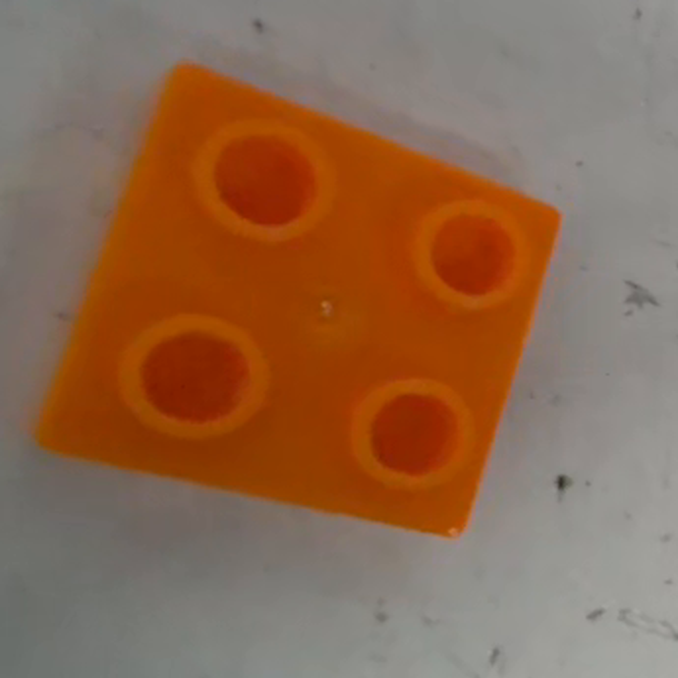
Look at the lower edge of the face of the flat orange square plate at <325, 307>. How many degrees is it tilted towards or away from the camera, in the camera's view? 2 deg towards
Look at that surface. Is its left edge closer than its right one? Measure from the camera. Yes
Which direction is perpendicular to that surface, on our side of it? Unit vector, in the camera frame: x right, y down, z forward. x=0.16, y=-0.02, z=-0.99
